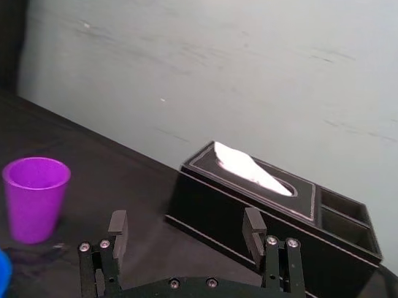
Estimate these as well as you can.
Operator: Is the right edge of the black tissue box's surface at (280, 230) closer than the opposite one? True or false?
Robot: True
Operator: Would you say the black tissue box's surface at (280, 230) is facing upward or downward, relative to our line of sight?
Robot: Down
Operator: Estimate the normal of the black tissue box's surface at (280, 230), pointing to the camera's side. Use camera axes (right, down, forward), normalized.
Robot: x=-0.36, y=0.26, z=-0.90
